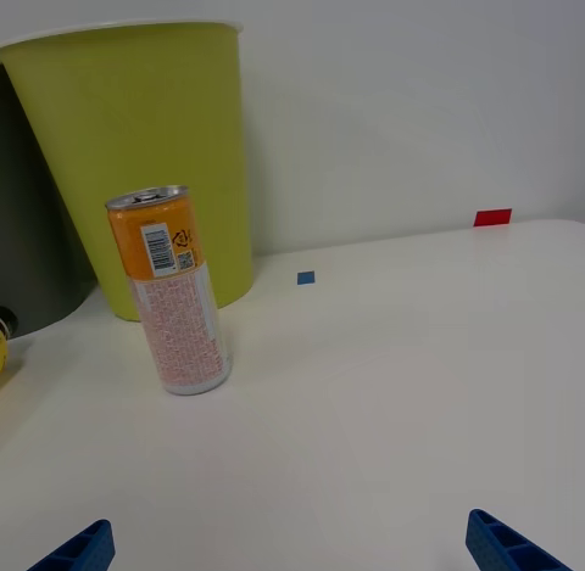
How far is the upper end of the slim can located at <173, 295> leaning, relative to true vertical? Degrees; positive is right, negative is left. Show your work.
Ends: upper <143, 190>; lower <201, 391>
Axis, lower to upper (right, down, forward): x=-0.14, y=-0.92, z=-0.36
Up: x=-0.13, y=-0.93, z=-0.34
Result: -1

